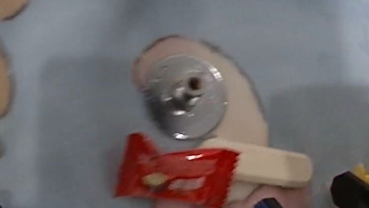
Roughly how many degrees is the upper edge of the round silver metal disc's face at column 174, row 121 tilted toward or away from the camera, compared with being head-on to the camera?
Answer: Away by 9 degrees.
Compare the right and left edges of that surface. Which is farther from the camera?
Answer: Right.
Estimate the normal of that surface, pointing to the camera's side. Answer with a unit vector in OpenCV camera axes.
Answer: (0.33, -0.20, -0.92)
